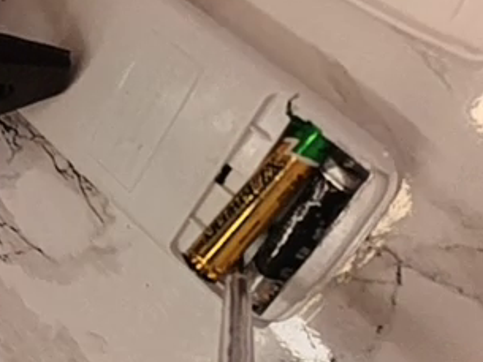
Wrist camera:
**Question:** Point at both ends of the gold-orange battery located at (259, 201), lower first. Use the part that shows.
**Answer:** (199, 273) and (319, 129)

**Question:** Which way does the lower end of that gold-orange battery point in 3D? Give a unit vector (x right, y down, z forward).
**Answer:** [-0.61, 0.75, 0.24]

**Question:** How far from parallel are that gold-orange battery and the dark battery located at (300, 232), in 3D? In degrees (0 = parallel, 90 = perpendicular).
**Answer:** 4 deg.

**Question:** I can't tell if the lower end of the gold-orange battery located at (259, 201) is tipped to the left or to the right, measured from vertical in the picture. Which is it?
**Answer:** Left.

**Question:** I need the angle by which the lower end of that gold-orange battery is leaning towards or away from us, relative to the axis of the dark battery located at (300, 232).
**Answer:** 1 deg away.

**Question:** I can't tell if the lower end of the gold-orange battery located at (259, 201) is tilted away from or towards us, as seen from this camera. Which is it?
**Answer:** Away.

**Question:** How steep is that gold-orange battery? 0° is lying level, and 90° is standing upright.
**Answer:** 2 deg.

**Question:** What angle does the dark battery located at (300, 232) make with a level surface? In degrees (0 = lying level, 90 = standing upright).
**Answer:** 2 deg.

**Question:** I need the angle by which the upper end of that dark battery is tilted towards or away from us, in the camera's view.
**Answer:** 14 deg towards.

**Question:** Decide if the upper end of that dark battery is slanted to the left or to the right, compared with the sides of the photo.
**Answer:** Right.

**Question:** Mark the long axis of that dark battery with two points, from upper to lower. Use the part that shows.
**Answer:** (353, 160) and (245, 304)

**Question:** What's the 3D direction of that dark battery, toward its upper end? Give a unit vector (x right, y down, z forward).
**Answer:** [0.56, -0.80, -0.21]

